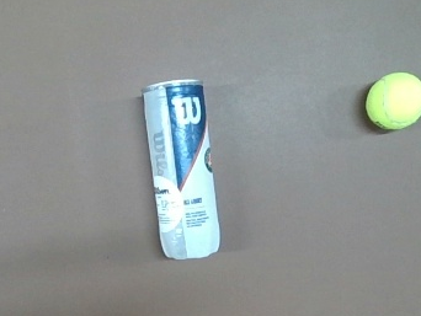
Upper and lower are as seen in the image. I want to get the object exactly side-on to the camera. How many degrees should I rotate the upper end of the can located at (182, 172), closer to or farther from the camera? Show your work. Ends: upper (173, 80); lower (191, 258)
Axis, lower to upper (right, down, forward): (-0.10, -1.00, 0.00)
Result: turn it farther from the camera by 1 degree
